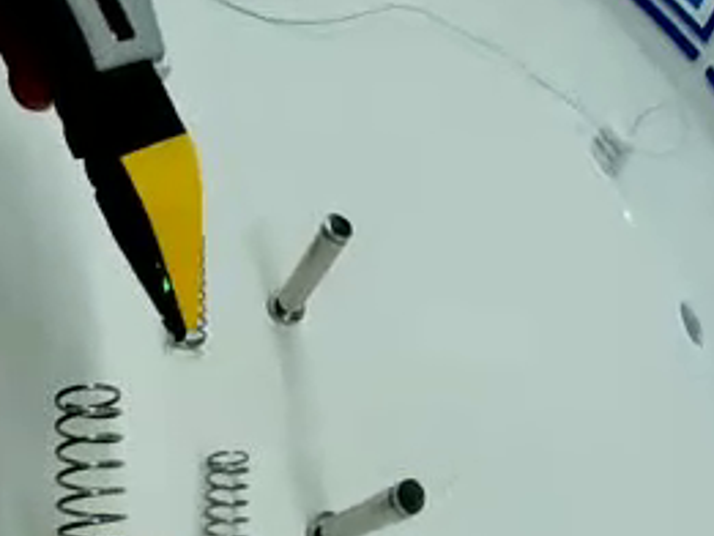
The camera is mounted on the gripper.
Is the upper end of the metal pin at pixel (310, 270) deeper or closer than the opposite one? Closer.
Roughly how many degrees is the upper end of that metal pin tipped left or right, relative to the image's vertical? 34° right.
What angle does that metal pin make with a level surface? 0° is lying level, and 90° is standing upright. 88°.
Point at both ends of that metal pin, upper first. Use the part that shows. (344, 219) and (276, 320)
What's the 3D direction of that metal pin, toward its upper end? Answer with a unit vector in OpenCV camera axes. x=0.43, y=-0.55, z=-0.71
